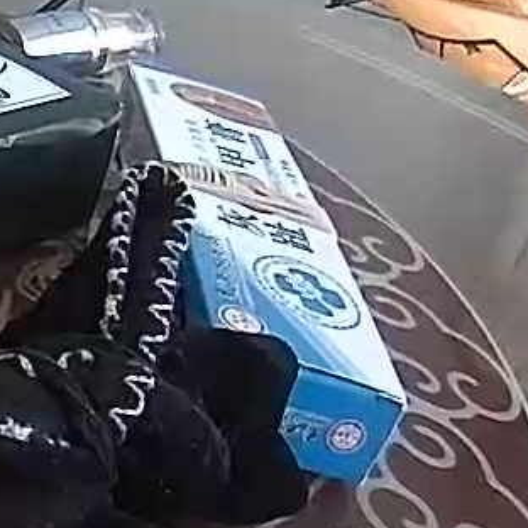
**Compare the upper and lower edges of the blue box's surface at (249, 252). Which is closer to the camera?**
the lower edge

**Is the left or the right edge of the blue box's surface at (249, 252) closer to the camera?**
the left edge

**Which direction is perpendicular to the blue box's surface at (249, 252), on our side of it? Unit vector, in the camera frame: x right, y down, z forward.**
(0.37, -0.83, -0.41)

